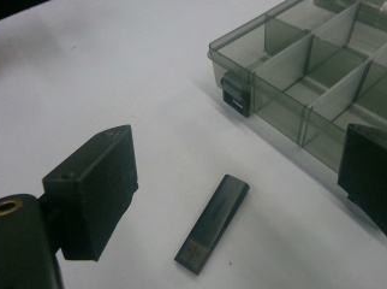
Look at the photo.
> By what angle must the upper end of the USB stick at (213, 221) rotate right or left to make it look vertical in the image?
Turn it 30 degrees left
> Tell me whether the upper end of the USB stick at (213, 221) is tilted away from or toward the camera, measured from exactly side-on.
Away from the camera
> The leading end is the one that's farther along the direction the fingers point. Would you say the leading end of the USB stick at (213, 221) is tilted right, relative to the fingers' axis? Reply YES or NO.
YES
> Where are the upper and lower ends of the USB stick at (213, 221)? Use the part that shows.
(238, 178) and (186, 268)
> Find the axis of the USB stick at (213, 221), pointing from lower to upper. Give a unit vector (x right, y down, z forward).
x=0.53, y=-0.75, z=0.39
